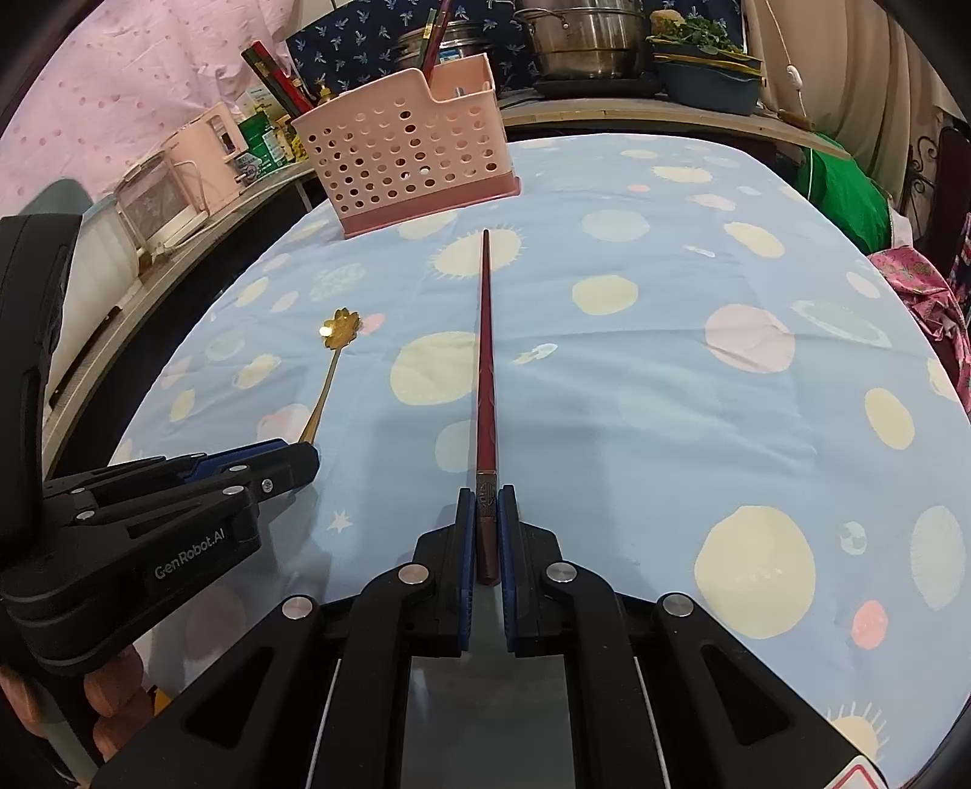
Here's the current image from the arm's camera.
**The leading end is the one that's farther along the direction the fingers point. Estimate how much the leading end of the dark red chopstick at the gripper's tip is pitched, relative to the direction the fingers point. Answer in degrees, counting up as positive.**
35

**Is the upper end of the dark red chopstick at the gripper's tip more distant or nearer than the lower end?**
more distant

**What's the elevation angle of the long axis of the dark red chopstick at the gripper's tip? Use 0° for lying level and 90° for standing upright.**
1 deg

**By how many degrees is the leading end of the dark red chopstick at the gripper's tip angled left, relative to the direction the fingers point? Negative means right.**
0

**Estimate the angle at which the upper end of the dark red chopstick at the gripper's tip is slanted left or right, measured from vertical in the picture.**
0 deg

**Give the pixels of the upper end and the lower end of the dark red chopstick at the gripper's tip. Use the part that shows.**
column 485, row 229 and column 486, row 585

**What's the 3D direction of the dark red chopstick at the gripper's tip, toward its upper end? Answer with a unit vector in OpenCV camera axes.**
[0.00, -0.74, 0.67]

